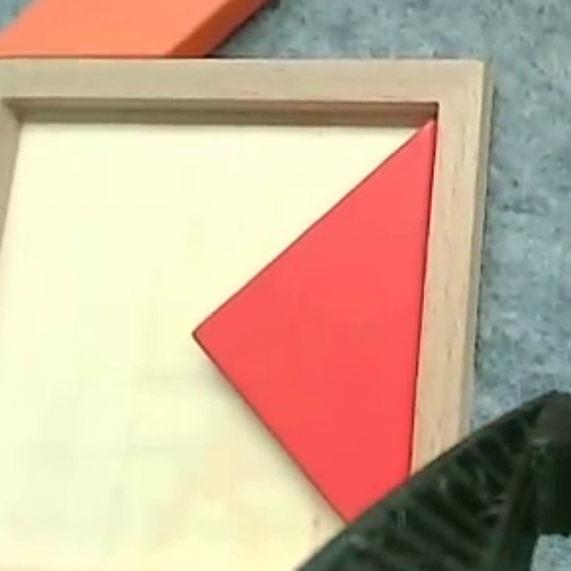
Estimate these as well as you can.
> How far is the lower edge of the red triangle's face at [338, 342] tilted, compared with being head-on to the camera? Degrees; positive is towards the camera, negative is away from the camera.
7
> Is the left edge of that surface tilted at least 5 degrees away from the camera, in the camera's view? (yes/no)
yes
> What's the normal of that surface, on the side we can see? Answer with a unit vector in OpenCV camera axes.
[-0.40, -0.18, -0.90]
